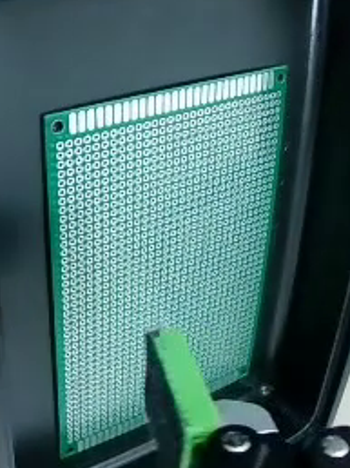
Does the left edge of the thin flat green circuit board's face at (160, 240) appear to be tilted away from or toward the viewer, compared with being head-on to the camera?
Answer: Toward.
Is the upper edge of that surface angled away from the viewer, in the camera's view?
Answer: No.
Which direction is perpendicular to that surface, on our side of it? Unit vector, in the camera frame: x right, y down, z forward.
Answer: [0.60, 0.43, -0.67]
